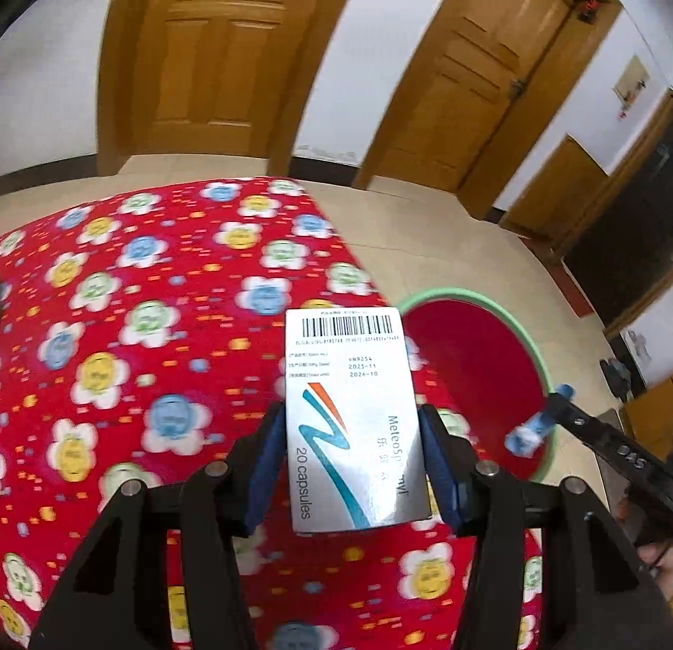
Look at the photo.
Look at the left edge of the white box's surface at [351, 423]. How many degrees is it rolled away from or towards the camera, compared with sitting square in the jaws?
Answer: 6 degrees towards
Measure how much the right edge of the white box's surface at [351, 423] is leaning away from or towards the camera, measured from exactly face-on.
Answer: 6 degrees away
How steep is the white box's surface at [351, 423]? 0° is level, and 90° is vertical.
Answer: 16 degrees
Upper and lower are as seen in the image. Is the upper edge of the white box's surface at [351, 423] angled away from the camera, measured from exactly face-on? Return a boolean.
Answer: true
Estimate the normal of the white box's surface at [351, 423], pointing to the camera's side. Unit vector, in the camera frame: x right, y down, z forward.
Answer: x=0.06, y=-0.47, z=-0.88
